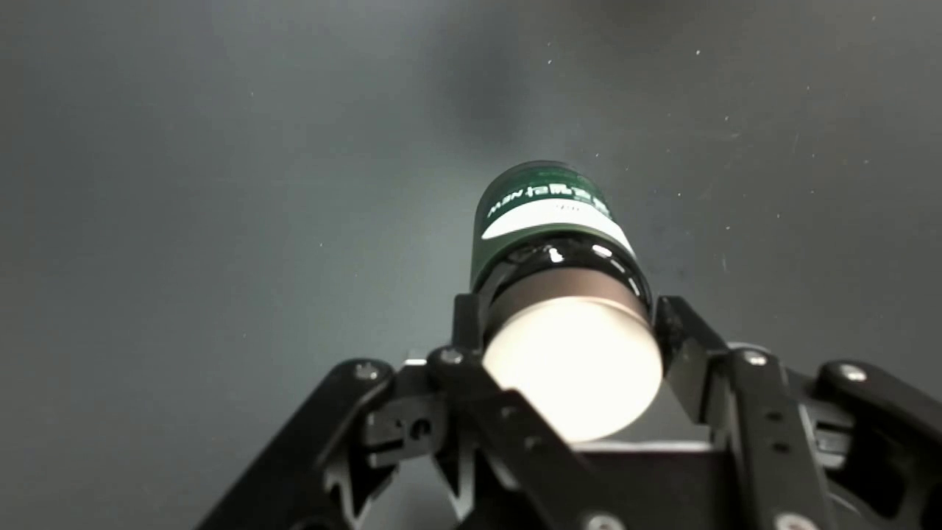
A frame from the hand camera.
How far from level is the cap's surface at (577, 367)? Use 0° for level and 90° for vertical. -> 9°.
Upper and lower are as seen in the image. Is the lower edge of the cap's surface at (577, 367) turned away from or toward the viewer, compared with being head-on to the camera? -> Away.
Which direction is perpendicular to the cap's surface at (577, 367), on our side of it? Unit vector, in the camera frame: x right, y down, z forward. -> [-0.04, 0.39, -0.92]
